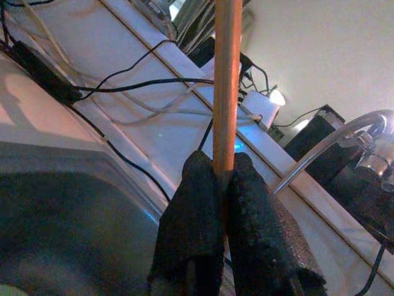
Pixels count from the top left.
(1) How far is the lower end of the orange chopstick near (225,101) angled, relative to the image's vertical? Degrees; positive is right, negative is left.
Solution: -2
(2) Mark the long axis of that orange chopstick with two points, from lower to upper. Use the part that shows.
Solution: (222,190) and (229,0)
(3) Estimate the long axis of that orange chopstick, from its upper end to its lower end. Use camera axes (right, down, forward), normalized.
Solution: [-0.02, 0.98, 0.18]
